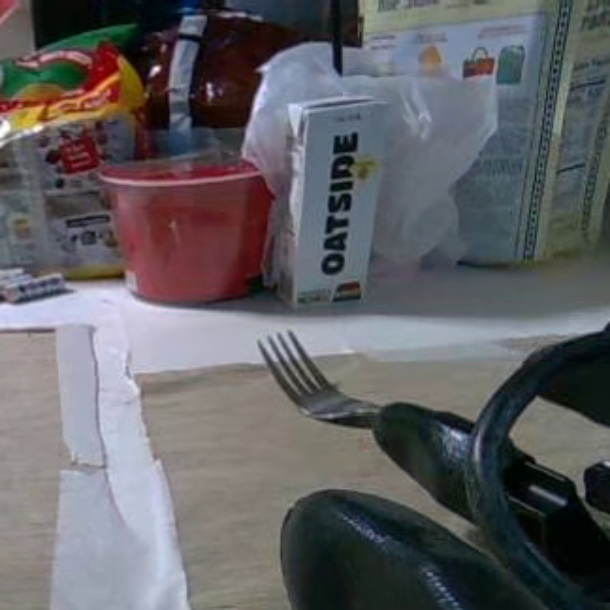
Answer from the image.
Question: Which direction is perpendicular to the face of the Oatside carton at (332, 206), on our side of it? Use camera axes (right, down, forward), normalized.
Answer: [0.34, 0.36, -0.87]

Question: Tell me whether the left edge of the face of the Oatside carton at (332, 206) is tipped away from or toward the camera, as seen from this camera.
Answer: Toward.

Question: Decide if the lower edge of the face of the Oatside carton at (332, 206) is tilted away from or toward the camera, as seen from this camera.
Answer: Away.

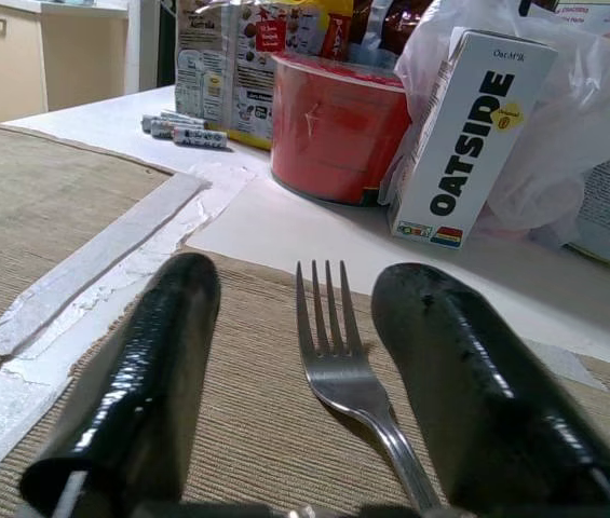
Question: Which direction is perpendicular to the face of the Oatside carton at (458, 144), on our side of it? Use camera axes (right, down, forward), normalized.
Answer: [-0.12, 0.52, -0.85]

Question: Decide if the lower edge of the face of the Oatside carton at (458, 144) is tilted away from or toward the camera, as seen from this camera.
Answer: Away.

